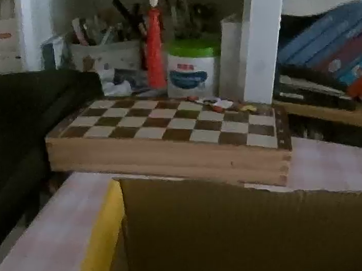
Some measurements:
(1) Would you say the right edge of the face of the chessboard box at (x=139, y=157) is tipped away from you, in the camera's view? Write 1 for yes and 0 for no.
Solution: 0
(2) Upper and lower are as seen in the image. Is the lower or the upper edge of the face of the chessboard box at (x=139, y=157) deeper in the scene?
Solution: The lower edge
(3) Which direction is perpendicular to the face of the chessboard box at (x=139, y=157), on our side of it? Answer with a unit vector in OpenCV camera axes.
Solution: x=-0.20, y=0.33, z=-0.92
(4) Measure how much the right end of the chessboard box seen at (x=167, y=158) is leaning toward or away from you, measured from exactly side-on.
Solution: Toward me by 12°
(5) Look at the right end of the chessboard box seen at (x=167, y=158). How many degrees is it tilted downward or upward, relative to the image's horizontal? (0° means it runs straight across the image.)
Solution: Downward by 5°
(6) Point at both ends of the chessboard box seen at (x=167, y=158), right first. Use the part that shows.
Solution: (x=289, y=172) and (x=45, y=151)
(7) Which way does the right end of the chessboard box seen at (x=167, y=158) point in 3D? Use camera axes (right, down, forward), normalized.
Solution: x=0.98, y=0.09, z=-0.17
